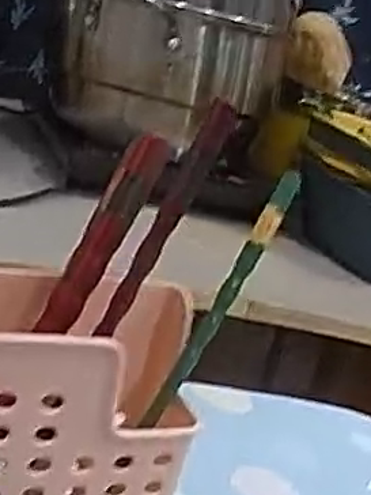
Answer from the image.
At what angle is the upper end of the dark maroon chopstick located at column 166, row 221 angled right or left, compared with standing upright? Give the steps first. Ends: upper column 229, row 103; lower column 98, row 339
Axis, lower to upper (right, down, forward): [0.52, -0.84, -0.13]
Up: [0.24, -0.92, -0.31]
Result: right by 18 deg
